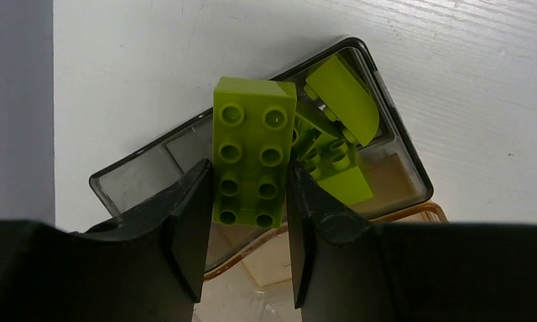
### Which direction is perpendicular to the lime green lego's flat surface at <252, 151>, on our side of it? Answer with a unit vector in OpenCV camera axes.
x=-0.06, y=0.46, z=-0.88

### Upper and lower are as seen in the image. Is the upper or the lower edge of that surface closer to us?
Upper

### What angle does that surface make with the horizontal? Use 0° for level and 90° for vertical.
7°

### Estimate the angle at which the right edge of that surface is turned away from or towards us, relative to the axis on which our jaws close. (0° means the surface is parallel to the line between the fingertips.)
Towards by 4°

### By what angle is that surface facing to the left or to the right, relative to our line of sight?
Left by 7°

